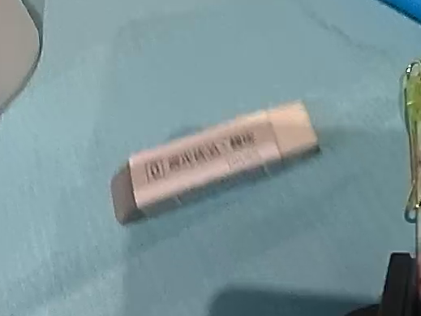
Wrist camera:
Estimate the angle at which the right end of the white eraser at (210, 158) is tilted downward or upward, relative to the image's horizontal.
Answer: 20° up
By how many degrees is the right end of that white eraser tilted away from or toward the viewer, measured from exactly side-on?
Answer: 7° toward
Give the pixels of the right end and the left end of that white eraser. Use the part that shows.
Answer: (312, 121) and (109, 196)
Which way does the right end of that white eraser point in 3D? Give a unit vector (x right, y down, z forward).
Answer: (0.93, -0.33, -0.12)
